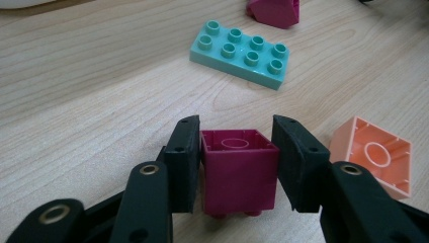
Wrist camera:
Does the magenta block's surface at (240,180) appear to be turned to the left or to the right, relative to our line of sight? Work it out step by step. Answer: Normal (right, down, forward): [0.16, 0.18, -0.97]
Result: right
